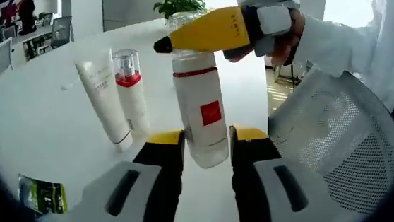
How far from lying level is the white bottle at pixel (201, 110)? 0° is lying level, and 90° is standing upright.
65 degrees.
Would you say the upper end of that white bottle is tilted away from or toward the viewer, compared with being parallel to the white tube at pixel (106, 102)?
Away.
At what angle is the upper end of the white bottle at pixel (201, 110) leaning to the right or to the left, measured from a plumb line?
Left by 18 degrees.
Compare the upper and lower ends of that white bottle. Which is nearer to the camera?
Upper.
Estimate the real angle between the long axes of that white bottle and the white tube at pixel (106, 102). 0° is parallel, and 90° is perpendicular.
22 degrees.
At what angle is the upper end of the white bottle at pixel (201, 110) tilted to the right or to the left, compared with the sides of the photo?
Left by 12 degrees.
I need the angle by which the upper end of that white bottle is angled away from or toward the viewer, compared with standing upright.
Away by 19 degrees.
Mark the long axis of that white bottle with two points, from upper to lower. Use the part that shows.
(189, 52) and (214, 166)
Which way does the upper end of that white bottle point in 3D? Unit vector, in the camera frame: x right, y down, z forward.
[-0.20, -0.91, -0.37]
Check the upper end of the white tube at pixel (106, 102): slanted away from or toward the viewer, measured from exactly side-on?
Toward.
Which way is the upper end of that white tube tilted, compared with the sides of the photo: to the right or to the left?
Left.
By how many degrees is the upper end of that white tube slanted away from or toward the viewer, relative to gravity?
Away by 3 degrees.
